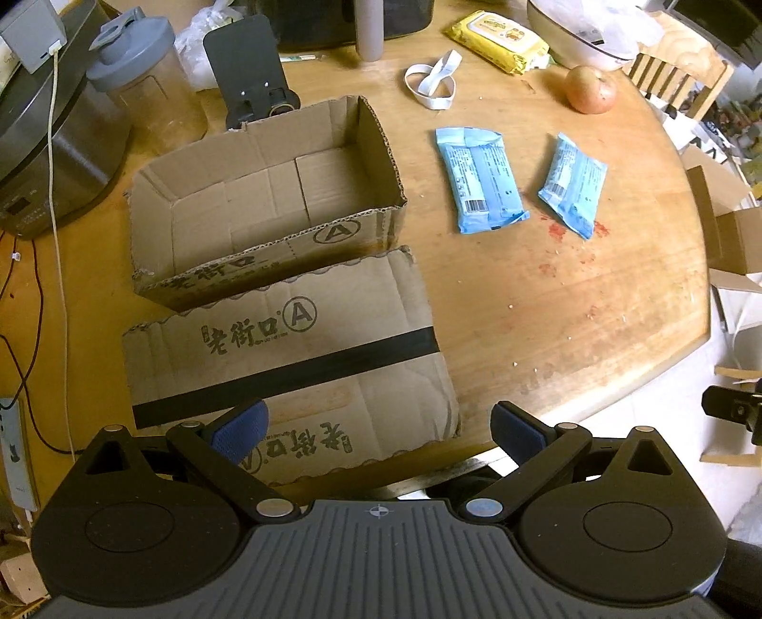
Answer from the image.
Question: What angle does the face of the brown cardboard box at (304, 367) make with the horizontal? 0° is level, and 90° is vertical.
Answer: 1°

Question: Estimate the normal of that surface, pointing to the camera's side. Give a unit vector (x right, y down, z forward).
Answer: (0.05, -0.20, -0.98)

